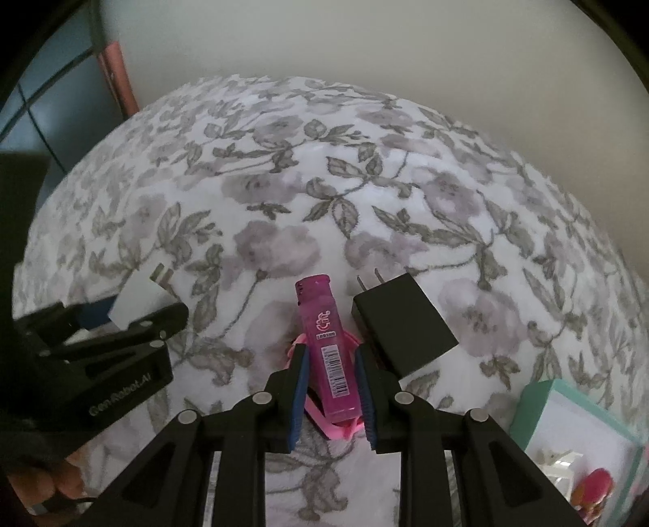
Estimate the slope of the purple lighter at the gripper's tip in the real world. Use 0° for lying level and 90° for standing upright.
1°

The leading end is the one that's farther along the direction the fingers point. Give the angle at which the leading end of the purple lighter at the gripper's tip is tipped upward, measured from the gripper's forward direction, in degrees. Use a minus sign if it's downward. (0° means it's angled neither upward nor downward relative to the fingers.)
51

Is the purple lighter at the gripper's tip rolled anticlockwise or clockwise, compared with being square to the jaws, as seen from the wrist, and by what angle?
anticlockwise by 15°

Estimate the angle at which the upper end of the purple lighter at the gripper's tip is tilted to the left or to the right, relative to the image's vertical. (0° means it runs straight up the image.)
to the left by 12°

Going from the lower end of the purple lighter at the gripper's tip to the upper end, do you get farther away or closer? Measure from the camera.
farther away

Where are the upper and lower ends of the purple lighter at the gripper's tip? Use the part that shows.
(312, 275) and (342, 421)

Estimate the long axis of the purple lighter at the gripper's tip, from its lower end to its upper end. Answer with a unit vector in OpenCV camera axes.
x=-0.19, y=-0.85, z=0.48

